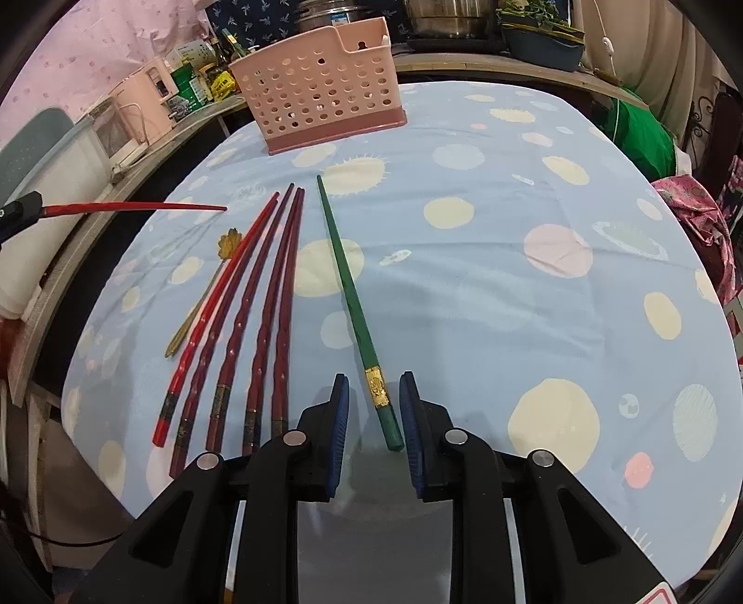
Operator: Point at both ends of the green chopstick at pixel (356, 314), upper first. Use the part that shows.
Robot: (318, 175) and (397, 452)
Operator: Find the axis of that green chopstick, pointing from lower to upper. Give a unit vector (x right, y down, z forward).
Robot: x=-0.25, y=-0.76, z=0.60
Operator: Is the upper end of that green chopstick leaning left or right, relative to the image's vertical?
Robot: left
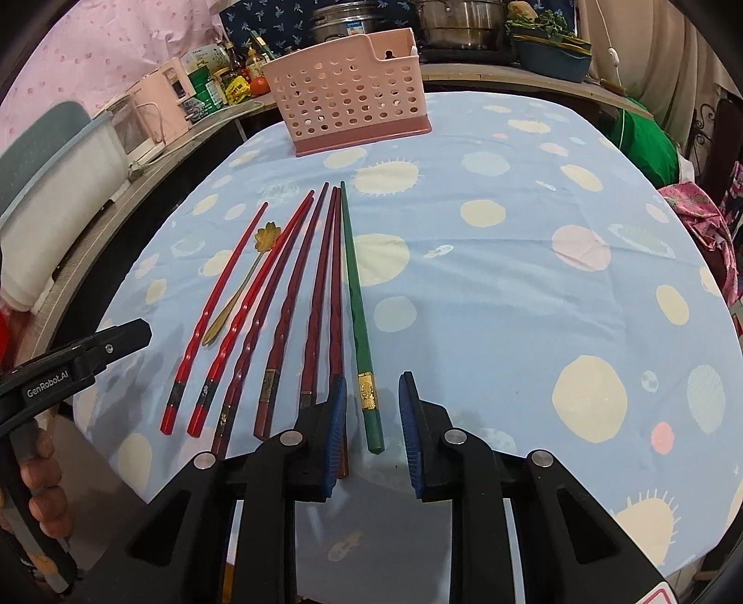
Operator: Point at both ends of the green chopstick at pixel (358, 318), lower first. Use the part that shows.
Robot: (377, 454) and (342, 181)
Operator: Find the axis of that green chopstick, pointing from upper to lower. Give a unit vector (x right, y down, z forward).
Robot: x=0.13, y=0.77, z=-0.63
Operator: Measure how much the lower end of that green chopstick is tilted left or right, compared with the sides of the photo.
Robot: right by 7 degrees
